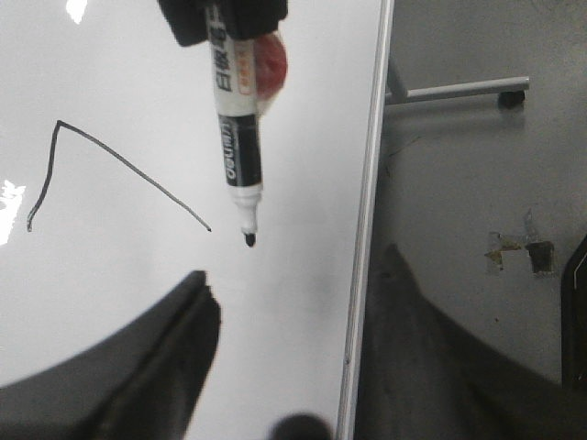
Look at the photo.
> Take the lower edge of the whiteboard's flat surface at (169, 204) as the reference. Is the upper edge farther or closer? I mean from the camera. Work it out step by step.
Normal (right, down, forward): (0.48, -0.14, -0.87)
Result: Farther.
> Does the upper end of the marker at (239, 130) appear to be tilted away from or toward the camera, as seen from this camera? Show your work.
Ends: upper (224, 3); lower (252, 245)
Axis, lower to upper (right, down, forward): (-0.06, -0.88, -0.47)
Result: Toward the camera.
